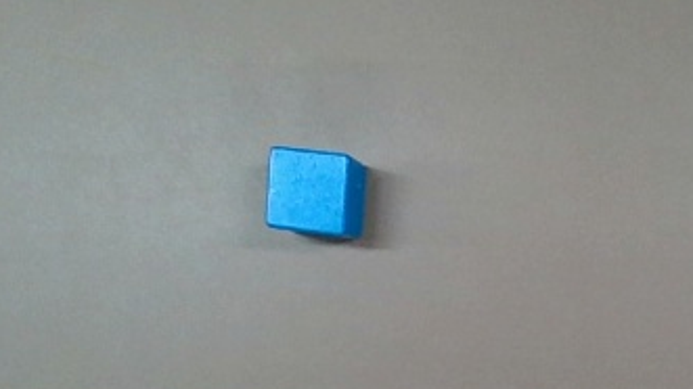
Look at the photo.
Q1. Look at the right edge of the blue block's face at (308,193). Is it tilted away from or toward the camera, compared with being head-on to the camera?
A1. Toward

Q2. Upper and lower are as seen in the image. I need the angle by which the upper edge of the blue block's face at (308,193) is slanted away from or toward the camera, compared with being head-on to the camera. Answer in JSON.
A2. {"direction": "away", "degrees": 5}

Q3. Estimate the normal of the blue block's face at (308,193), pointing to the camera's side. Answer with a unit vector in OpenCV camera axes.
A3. (-0.20, -0.08, -0.98)

